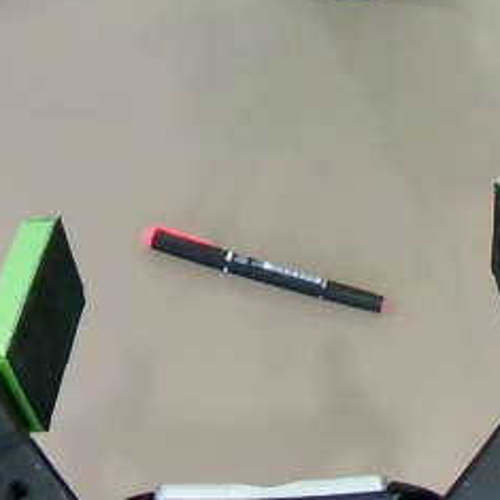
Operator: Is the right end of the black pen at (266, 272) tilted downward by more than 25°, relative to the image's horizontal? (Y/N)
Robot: N
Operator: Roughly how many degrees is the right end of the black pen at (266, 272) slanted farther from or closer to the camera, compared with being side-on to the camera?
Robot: Closer by 6°
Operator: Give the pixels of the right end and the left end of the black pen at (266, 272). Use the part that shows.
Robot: (389, 306) and (144, 233)
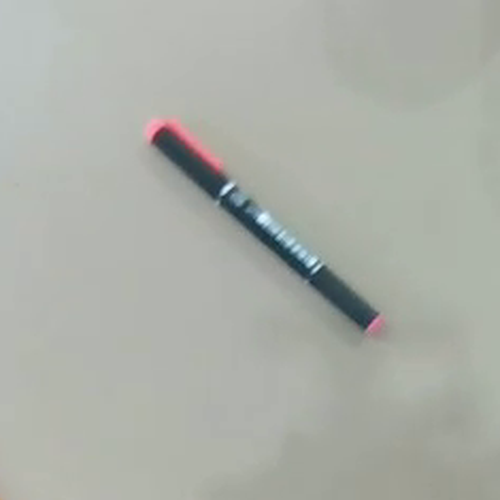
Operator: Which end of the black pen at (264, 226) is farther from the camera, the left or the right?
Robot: Left
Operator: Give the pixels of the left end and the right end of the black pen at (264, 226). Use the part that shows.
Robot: (152, 121) and (378, 330)
